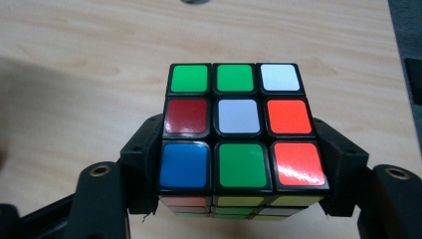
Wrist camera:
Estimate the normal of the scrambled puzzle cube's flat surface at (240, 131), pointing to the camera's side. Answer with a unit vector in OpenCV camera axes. x=-0.02, y=-0.48, z=-0.88
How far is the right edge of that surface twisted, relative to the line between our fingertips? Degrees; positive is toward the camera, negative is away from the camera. 2
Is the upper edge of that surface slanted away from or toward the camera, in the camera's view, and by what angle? away by 25°
